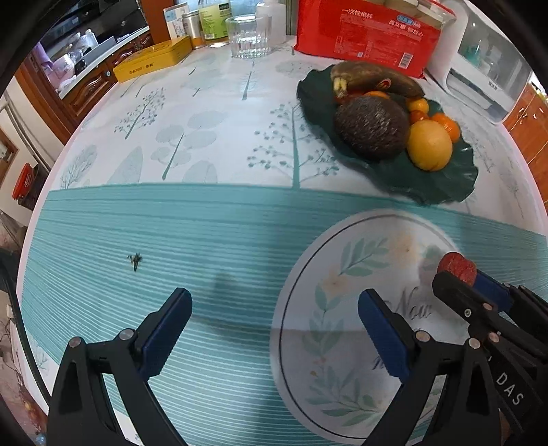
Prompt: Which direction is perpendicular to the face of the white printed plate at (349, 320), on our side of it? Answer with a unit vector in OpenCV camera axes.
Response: [-0.02, -0.41, -0.91]

